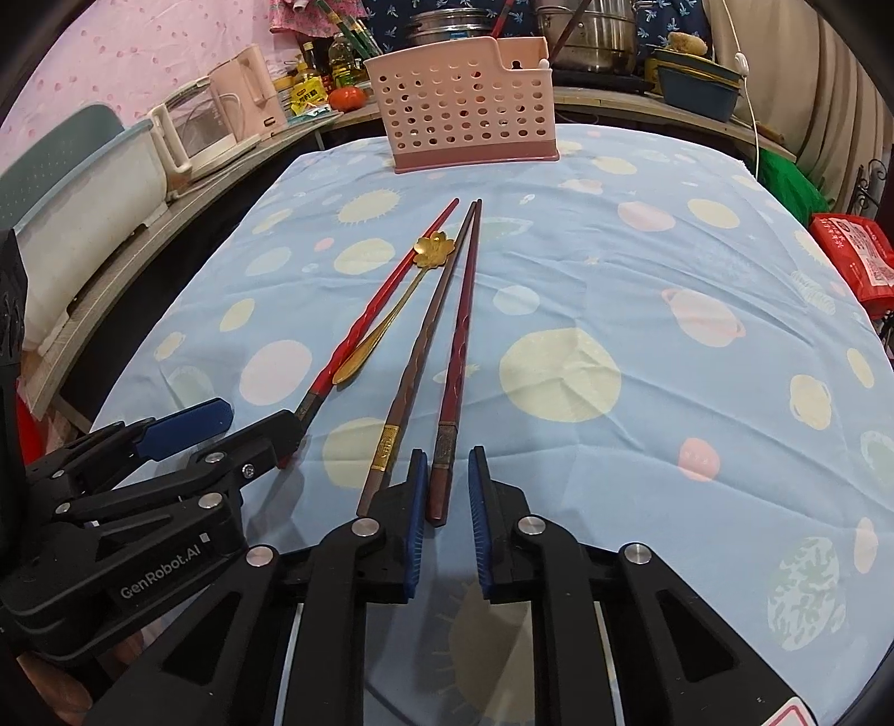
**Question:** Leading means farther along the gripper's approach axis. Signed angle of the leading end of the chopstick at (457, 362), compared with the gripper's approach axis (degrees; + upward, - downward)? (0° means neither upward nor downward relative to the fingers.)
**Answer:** 39

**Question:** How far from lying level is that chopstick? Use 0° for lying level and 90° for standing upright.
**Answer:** 1°

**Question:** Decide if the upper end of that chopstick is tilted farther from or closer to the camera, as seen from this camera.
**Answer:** farther from the camera

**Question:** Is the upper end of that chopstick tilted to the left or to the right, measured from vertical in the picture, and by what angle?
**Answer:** 8° to the right

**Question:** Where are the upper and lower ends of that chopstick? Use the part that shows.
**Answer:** (479, 199) and (434, 526)

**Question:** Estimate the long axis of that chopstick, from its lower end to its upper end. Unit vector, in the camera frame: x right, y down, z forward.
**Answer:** [0.12, -0.77, 0.62]

